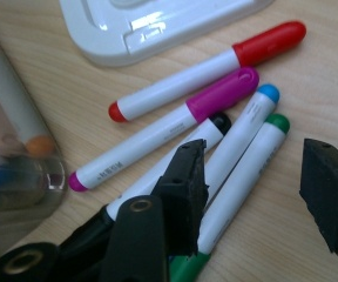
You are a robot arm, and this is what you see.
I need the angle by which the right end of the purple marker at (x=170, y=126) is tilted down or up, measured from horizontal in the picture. Up by 31 degrees.
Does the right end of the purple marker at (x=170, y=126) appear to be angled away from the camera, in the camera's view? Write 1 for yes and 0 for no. 0
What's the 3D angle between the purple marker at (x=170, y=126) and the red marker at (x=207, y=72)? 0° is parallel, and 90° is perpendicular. 8 degrees.
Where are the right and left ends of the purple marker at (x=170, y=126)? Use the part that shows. (x=257, y=74) and (x=70, y=186)
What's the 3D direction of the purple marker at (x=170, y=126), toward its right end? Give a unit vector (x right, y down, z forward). x=0.83, y=-0.51, z=-0.23
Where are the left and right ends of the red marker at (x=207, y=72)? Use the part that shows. (x=110, y=116) and (x=305, y=28)
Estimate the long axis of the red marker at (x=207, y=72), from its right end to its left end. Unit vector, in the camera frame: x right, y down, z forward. x=-0.87, y=0.39, z=0.28
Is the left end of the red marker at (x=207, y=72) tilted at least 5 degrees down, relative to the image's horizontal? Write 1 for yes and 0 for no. 1
